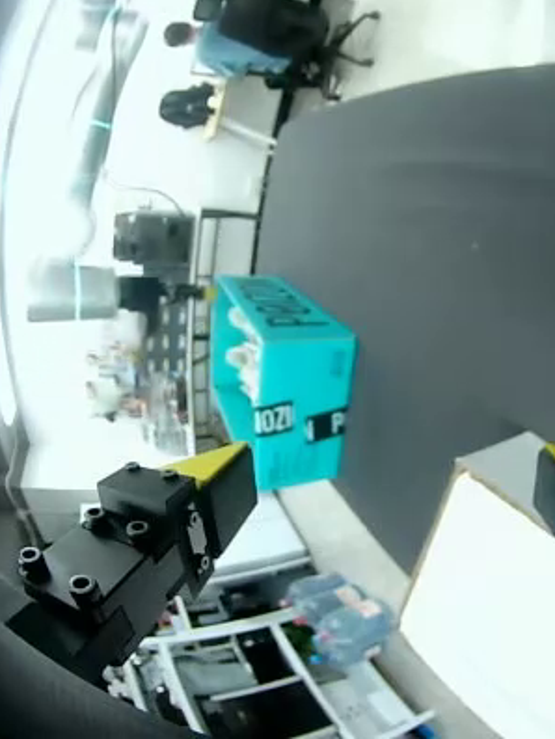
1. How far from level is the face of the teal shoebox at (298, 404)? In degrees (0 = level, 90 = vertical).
89°
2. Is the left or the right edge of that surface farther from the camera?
the right edge
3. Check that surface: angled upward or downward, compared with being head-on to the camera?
downward
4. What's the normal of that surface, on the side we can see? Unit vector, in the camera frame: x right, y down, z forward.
[0.34, 0.41, -0.85]
